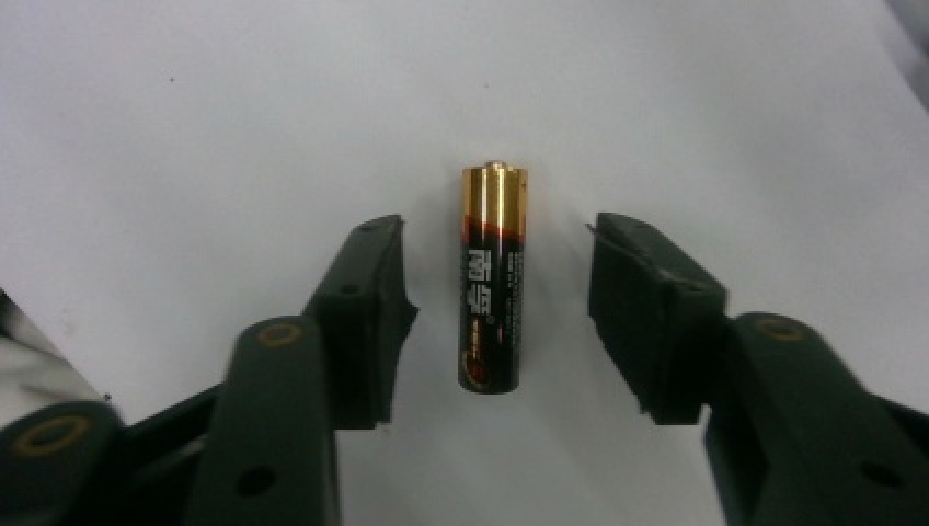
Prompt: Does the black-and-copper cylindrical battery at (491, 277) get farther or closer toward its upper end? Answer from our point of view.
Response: closer

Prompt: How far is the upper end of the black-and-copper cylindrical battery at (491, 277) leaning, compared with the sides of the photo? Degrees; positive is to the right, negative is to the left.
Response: 0

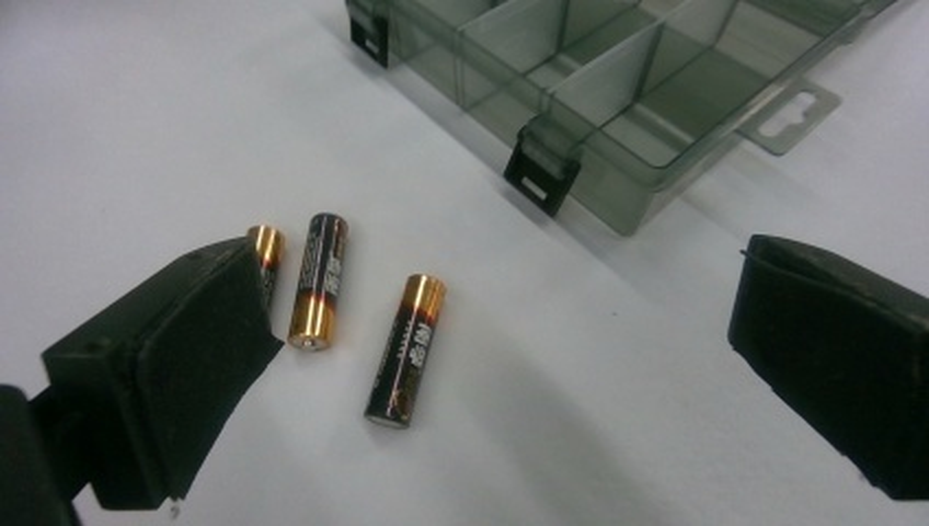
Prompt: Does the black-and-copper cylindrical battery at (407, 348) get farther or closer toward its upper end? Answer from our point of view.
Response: farther

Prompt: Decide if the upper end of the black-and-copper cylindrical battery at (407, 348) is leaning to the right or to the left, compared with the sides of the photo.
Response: to the right

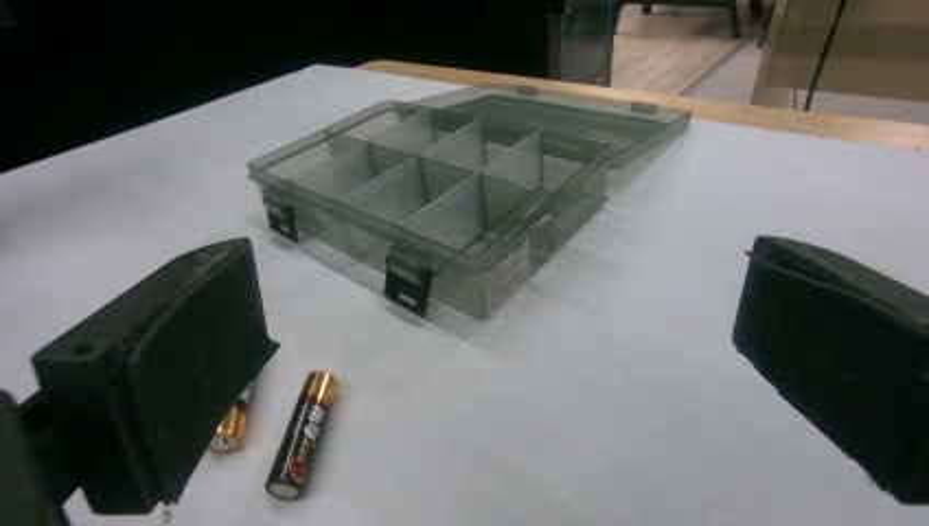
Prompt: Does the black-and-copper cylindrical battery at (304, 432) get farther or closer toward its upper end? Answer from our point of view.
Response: farther

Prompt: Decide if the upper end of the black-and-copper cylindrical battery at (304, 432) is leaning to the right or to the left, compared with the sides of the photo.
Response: to the right

